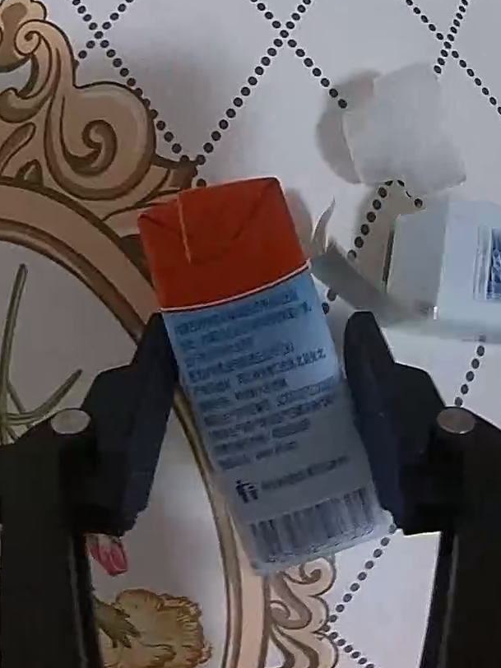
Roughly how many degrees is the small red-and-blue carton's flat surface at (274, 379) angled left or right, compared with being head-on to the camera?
2° right
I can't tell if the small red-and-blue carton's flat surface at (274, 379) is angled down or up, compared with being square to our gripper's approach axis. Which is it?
up
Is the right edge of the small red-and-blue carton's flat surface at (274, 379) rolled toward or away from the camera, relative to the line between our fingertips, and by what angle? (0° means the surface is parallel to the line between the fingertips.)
0°
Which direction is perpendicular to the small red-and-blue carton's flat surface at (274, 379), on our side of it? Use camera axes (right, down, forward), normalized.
(-0.01, 0.05, -1.00)
